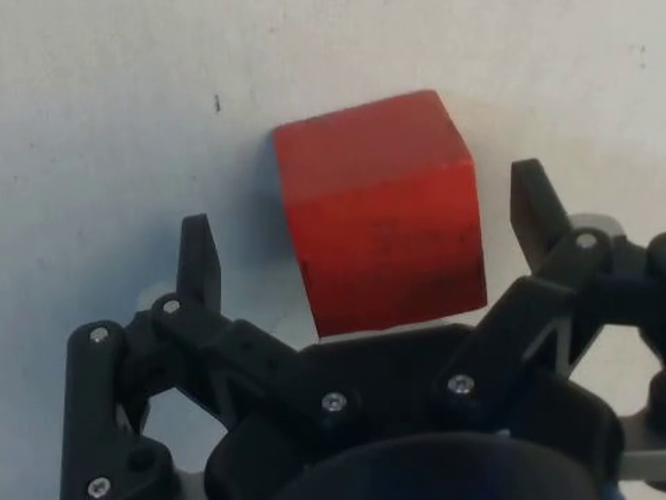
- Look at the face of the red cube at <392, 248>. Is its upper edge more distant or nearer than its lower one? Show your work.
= Normal (right, down, forward): x=0.11, y=0.53, z=-0.84
Result: nearer
